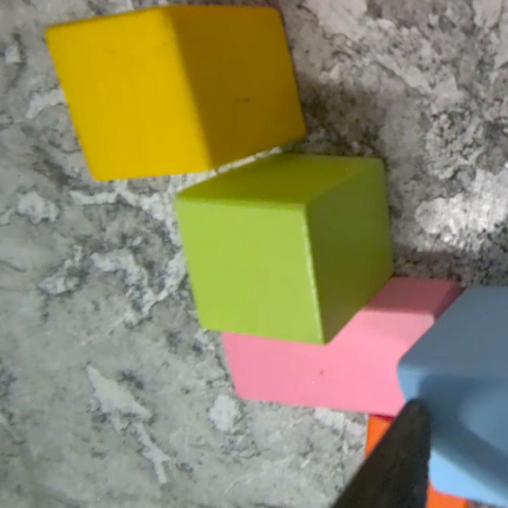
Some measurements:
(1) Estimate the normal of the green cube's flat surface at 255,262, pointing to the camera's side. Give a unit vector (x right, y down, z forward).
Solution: [-0.62, 0.41, -0.66]
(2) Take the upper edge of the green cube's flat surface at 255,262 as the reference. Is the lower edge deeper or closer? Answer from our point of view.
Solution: deeper
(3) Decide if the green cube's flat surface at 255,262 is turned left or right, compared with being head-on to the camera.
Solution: left
